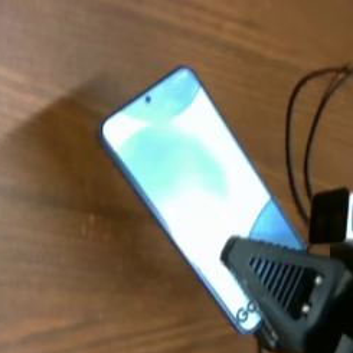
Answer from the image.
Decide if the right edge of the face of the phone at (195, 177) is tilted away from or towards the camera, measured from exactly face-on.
Away
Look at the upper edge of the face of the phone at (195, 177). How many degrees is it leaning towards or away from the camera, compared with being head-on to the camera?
7° away
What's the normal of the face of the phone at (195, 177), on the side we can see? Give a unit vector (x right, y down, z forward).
(0.42, -0.11, -0.90)
